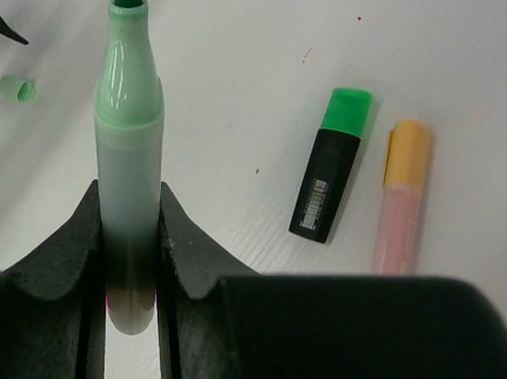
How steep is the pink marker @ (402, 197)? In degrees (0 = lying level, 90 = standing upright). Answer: 2°
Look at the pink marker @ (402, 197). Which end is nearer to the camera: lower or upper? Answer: lower
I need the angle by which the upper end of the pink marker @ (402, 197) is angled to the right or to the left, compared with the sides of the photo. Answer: 8° right
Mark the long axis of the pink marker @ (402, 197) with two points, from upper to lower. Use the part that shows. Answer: (412, 120) and (391, 276)
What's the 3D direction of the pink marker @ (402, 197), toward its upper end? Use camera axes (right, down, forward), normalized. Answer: (0.21, -0.96, 0.15)
